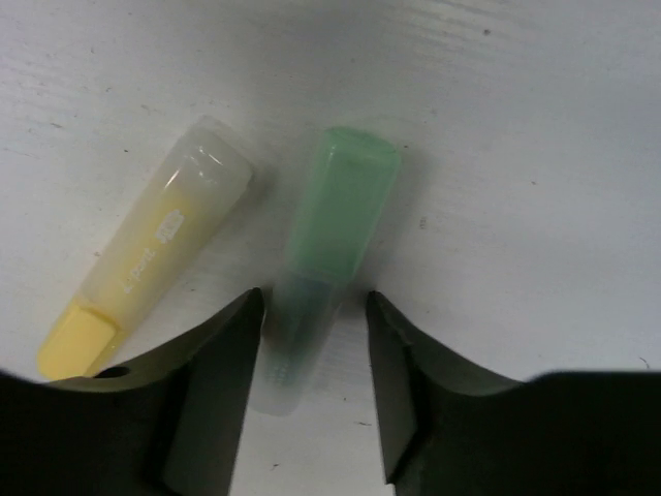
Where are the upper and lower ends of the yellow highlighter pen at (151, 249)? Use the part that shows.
(237, 137) and (51, 380)

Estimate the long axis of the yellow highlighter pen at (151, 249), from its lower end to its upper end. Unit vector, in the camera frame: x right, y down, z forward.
[0.66, -0.71, -0.24]

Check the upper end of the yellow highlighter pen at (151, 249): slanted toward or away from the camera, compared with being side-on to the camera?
Toward.

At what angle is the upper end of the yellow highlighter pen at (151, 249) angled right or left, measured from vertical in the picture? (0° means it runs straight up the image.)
37 degrees right.

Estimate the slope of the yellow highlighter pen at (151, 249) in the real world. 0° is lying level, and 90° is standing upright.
9 degrees.

